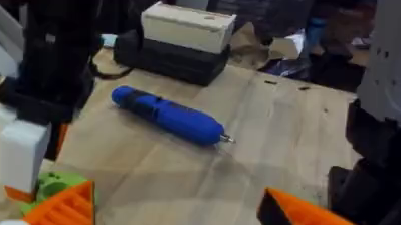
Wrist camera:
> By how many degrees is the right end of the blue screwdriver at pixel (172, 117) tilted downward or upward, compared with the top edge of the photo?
23° downward
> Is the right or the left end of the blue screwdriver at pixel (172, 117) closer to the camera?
the right end
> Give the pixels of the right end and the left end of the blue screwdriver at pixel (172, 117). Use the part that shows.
(233, 143) and (113, 91)
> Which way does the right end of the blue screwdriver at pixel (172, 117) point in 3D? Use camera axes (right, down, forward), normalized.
[0.85, 0.37, -0.38]
